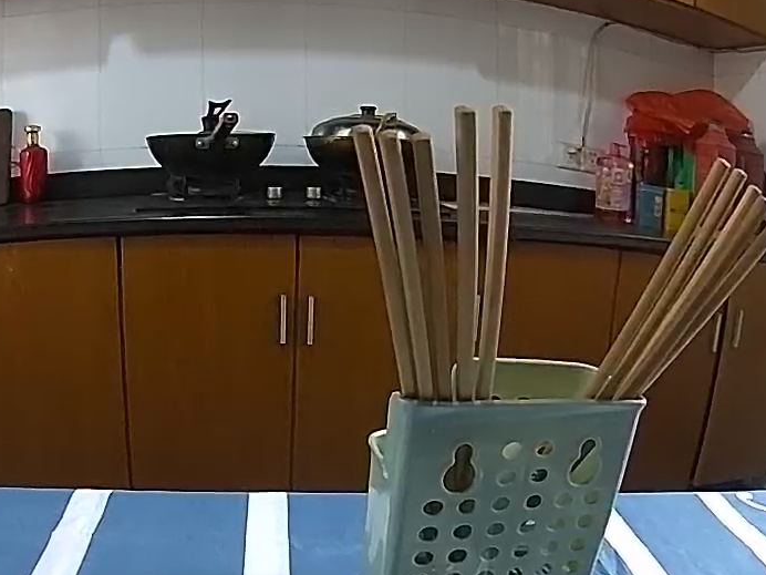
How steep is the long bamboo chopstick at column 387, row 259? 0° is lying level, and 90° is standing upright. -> 63 degrees.
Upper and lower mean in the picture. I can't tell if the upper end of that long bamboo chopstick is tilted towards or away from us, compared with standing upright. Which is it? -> Towards.
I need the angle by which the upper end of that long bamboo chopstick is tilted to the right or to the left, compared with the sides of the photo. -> Left by 10 degrees.
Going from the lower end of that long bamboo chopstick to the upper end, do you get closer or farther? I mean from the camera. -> Closer.
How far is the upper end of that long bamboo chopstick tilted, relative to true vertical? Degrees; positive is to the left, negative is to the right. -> 12
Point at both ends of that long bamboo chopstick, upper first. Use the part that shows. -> column 361, row 125 and column 410, row 395
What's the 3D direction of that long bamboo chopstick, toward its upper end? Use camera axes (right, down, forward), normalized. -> [-0.14, -0.82, -0.55]
